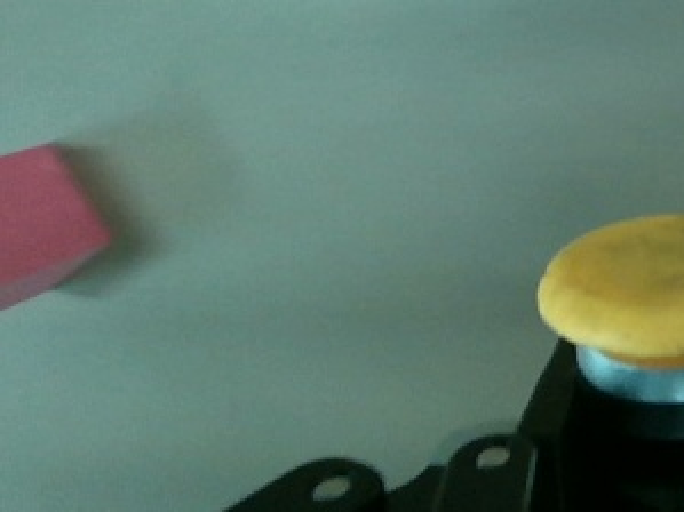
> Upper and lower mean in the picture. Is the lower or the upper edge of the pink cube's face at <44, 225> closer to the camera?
lower
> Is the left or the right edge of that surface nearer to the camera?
left
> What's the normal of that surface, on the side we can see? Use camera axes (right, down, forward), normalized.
[0.56, -0.45, -0.69]
